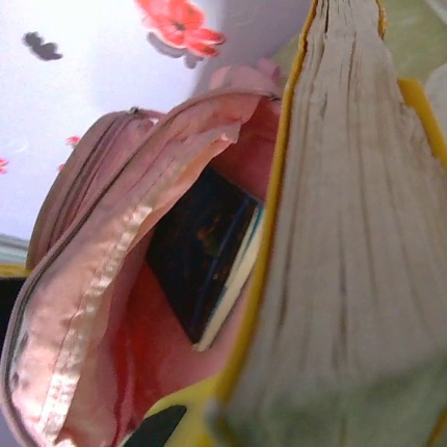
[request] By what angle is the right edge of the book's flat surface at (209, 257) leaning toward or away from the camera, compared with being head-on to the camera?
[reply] 57 degrees toward.
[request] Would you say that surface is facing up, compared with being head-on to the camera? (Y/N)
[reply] Y
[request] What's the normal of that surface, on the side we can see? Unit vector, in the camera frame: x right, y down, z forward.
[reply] [-0.80, -0.24, -0.54]
